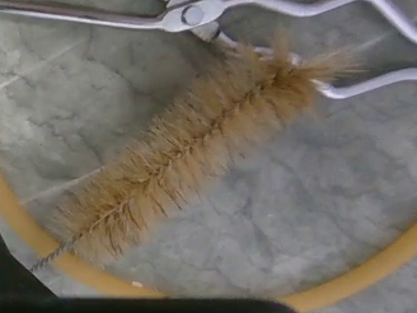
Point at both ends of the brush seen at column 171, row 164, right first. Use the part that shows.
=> column 323, row 36 and column 38, row 275
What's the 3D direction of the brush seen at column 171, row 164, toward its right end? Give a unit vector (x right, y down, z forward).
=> [0.75, -0.66, 0.06]
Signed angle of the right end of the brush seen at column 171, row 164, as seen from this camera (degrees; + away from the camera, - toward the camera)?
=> 0
